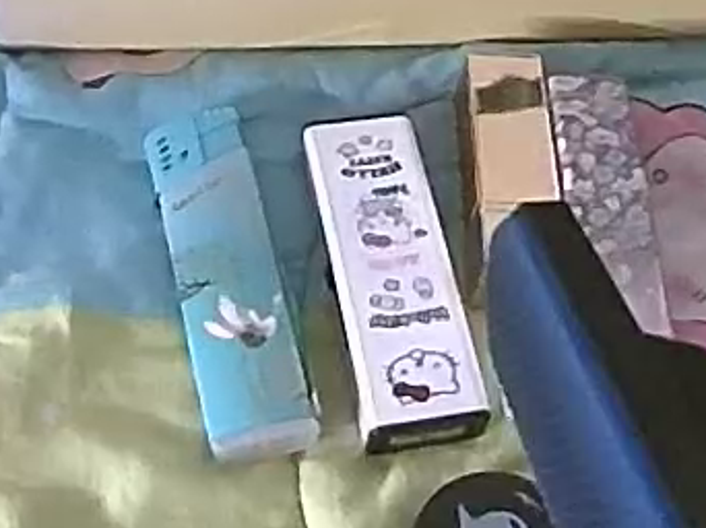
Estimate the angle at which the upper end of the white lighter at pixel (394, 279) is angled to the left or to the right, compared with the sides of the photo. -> 14° to the left.
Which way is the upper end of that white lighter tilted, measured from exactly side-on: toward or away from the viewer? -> Away from the viewer.
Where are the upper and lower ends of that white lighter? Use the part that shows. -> (353, 113) and (433, 445)
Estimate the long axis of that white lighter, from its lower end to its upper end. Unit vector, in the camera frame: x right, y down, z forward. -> (-0.19, -0.84, 0.50)
